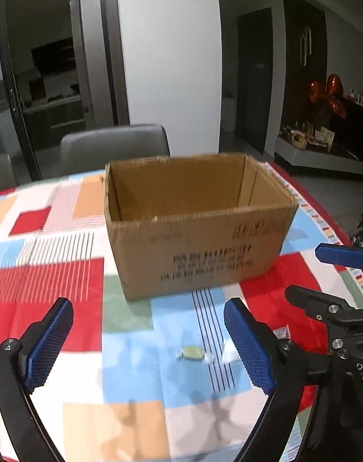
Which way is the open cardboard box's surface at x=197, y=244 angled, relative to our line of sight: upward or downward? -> Down
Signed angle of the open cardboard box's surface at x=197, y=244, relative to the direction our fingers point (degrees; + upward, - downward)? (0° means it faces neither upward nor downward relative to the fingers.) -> -30
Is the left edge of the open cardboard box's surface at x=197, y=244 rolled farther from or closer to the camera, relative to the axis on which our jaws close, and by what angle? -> Closer by 7 degrees
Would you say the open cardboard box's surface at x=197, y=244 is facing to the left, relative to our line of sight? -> No
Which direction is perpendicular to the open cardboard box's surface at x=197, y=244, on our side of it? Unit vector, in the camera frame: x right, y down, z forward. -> [0.23, 0.67, -0.70]
